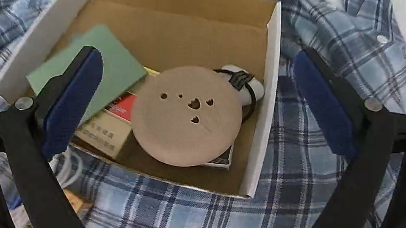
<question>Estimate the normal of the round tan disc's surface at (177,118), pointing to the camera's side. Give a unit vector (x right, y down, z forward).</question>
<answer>x=-0.08, y=-0.26, z=-0.96</answer>
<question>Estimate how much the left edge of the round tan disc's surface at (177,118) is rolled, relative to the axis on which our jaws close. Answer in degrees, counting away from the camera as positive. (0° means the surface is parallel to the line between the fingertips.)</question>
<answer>6</answer>
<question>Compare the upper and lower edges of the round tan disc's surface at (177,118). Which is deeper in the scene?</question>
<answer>upper</answer>
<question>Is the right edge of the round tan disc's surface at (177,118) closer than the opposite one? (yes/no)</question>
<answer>yes</answer>
